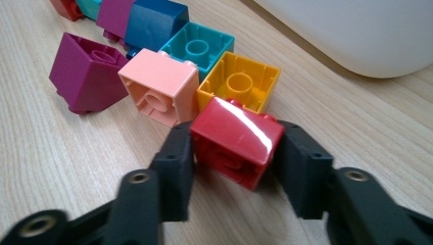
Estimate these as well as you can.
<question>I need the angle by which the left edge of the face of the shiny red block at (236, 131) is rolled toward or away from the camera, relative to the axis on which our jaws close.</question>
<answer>2° away from the camera.</answer>
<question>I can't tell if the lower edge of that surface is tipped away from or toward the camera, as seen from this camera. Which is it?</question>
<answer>Toward the camera.</answer>
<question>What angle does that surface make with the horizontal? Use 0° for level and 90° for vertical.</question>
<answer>2°.</answer>
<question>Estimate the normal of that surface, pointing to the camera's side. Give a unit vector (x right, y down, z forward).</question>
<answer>x=-0.03, y=-0.55, z=-0.83</answer>
